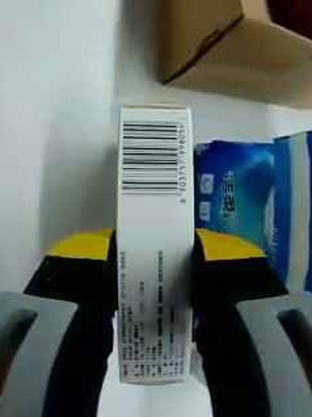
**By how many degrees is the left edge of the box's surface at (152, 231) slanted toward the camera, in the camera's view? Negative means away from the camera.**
5

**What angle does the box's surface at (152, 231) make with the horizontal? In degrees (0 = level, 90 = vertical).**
16°

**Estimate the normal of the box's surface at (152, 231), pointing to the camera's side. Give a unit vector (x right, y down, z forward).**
x=0.10, y=0.02, z=-0.99

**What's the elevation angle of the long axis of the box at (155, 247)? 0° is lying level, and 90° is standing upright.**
2°

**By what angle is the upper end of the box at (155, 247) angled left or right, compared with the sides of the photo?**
1° right

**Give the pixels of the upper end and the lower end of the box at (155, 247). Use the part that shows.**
(156, 106) and (152, 383)

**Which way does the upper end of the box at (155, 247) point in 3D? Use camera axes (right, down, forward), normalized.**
x=0.01, y=-1.00, z=-0.02

